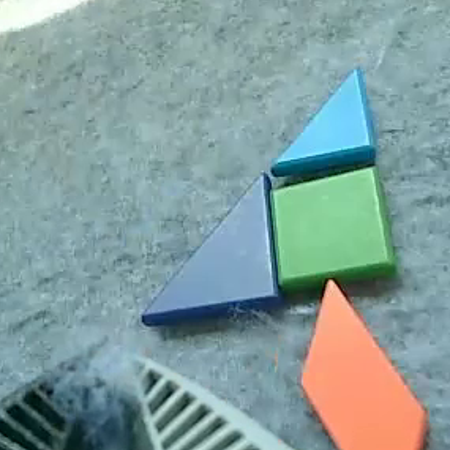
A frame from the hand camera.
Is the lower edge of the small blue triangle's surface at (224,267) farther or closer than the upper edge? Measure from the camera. closer
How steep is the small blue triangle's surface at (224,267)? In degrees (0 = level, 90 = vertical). 3 deg
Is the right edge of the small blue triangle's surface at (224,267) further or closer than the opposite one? closer
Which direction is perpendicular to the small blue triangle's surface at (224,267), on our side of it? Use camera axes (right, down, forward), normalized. [-0.32, -0.47, -0.82]
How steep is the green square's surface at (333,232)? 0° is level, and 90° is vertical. 1 deg
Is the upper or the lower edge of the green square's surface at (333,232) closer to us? lower
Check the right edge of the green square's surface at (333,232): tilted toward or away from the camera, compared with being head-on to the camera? toward
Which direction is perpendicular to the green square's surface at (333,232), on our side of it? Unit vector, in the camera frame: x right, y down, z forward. [-0.32, -0.41, -0.85]
